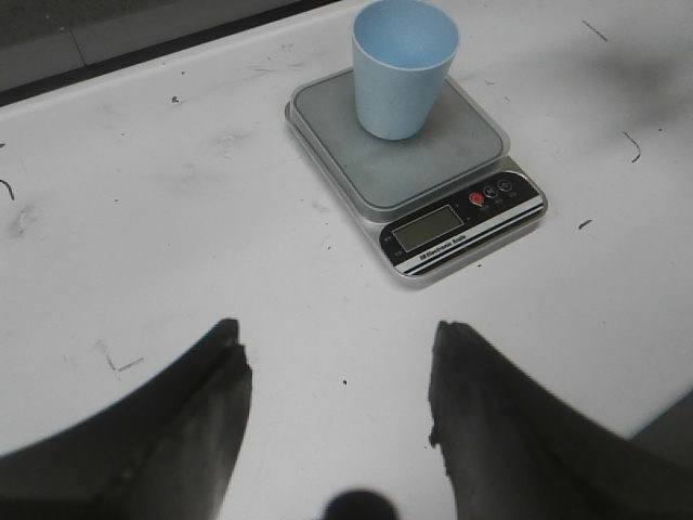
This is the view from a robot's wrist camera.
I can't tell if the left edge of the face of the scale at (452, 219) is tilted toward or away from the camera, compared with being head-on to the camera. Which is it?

Toward.

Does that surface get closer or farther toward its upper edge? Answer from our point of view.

Farther.

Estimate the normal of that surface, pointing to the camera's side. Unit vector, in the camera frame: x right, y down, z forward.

x=0.12, y=-0.40, z=-0.91

